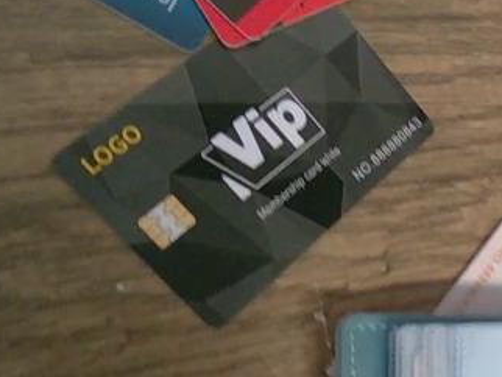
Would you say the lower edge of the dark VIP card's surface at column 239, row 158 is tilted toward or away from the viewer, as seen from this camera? Toward
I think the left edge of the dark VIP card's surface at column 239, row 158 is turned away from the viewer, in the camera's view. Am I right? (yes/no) No
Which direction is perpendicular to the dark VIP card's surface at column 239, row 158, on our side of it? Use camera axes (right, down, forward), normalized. [0.15, -0.28, -0.95]
